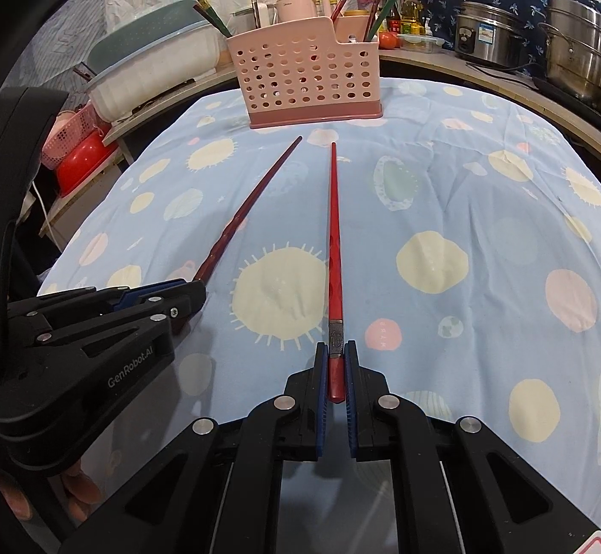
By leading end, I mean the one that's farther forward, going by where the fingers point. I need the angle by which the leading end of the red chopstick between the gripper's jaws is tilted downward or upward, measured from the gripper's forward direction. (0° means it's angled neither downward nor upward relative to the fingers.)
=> 40 degrees upward.
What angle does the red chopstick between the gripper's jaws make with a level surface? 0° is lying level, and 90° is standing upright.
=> 3 degrees.
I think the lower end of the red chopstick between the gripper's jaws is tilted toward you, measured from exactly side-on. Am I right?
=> Yep.
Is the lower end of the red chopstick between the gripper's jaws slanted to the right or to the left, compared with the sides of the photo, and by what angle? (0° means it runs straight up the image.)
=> 1 degree to the right.
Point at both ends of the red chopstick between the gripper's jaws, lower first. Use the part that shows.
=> (337, 402) and (333, 142)
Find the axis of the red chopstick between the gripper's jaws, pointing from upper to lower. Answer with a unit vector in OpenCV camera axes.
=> x=-0.07, y=0.79, z=-0.61
